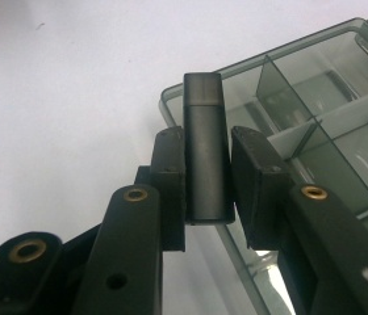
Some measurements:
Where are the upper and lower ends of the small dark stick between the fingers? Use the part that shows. column 202, row 72 and column 210, row 224
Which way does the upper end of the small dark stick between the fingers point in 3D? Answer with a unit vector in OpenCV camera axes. (-0.01, -0.88, 0.47)
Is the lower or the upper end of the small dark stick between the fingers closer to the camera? Lower
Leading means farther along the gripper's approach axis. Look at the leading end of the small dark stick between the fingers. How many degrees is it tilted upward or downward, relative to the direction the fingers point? 44° up
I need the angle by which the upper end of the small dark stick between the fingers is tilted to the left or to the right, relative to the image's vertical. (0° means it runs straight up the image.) 3° left
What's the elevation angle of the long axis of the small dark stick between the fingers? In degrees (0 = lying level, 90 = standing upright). 3°
